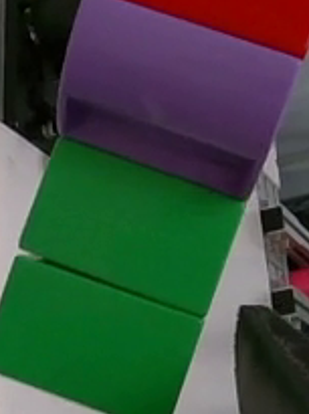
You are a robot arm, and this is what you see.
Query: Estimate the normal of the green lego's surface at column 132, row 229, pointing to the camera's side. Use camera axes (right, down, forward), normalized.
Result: [-0.03, 0.00, -1.00]
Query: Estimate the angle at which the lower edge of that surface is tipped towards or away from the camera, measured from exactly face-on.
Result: Away by 1 deg
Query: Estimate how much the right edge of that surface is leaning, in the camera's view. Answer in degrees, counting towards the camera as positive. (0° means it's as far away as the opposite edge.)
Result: 3
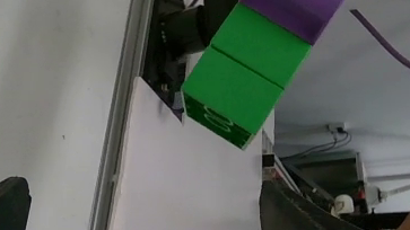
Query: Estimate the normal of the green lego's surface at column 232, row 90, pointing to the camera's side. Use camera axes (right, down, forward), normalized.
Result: [0.00, -0.14, -0.99]
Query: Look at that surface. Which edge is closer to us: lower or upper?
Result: Lower
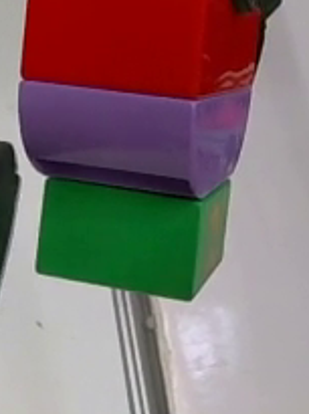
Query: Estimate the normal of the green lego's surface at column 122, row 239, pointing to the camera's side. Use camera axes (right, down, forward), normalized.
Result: [-0.27, 0.19, -0.95]
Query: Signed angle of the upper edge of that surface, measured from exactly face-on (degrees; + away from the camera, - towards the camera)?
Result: -14
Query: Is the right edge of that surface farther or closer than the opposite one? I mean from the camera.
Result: Closer
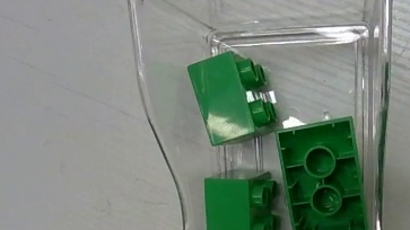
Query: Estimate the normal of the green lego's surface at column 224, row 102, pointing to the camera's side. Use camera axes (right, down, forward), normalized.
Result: [-0.32, -0.04, -0.95]
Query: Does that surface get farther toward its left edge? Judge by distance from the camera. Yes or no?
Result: Yes
